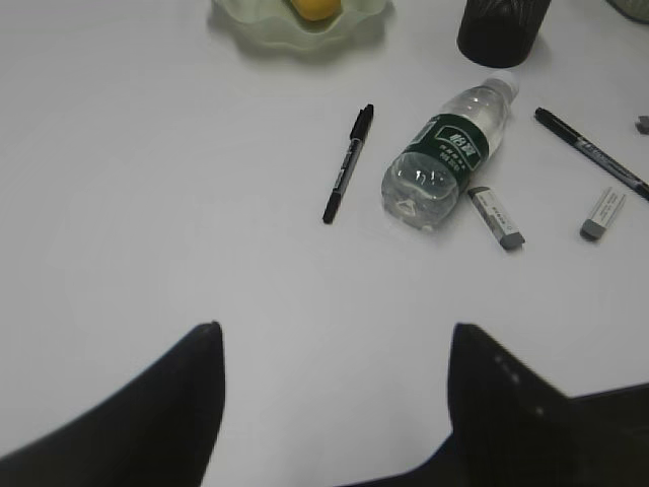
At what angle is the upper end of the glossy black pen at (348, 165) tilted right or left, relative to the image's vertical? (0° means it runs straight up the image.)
right by 20°
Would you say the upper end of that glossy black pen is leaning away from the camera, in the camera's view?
yes
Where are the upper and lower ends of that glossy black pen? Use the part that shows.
(370, 104) and (326, 223)
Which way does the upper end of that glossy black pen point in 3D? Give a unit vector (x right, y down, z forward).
(0.29, -0.82, 0.48)
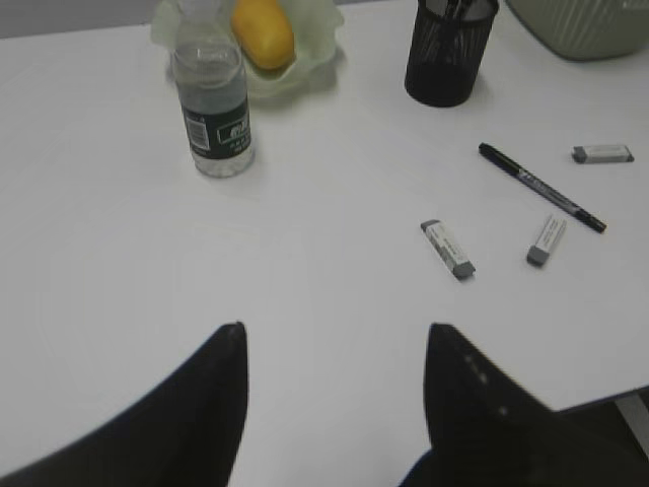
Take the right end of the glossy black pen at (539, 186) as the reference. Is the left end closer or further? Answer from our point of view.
further
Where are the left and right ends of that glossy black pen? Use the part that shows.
(479, 145) and (603, 230)
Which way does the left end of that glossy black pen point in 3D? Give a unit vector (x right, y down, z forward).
(-0.65, -0.63, 0.42)
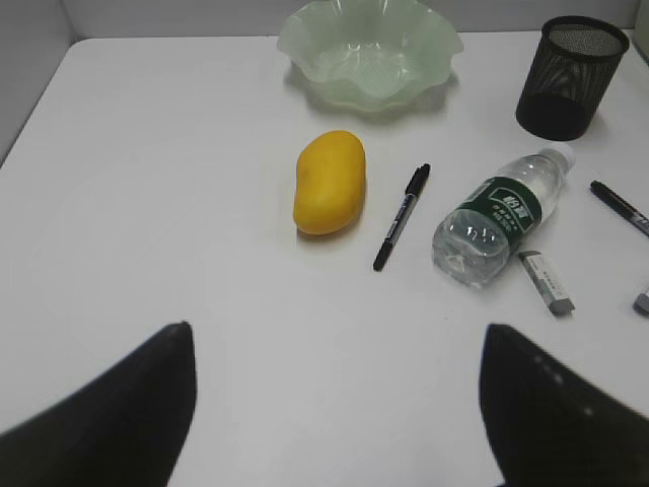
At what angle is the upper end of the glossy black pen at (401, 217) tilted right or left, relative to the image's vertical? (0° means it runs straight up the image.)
right by 26°
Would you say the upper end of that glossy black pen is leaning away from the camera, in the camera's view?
yes
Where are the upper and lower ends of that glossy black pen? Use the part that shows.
(427, 163) and (376, 270)
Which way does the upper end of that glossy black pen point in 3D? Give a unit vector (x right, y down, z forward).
(0.42, -0.72, 0.55)
